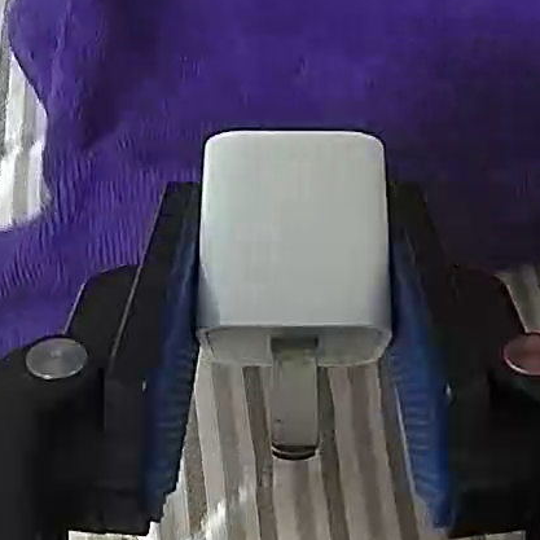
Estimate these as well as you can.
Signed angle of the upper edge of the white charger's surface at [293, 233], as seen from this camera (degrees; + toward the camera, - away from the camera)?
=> -14
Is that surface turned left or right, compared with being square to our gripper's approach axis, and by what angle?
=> 2 degrees right
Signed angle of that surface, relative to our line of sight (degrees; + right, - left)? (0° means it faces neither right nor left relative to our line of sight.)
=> 2
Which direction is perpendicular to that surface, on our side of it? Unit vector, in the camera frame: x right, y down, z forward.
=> (0.01, -0.19, -0.98)
